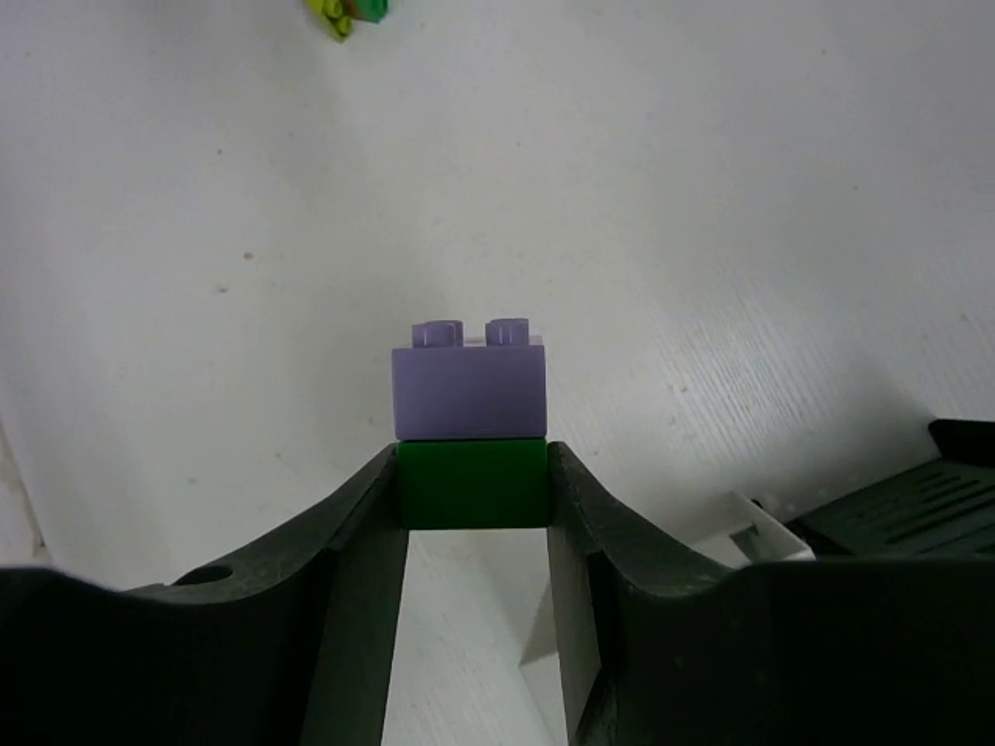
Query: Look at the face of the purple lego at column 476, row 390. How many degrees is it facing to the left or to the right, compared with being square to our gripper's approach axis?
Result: To the left by 2°.
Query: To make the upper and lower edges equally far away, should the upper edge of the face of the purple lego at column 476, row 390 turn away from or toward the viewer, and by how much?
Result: Turn it away from the viewer by 8°.
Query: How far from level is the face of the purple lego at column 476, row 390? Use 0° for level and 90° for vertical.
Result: 11°.
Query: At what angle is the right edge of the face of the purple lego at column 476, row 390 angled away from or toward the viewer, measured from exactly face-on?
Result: Toward the viewer by 4°.
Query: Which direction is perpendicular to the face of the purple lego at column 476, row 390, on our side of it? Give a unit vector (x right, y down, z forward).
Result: x=-0.03, y=0.11, z=-0.99
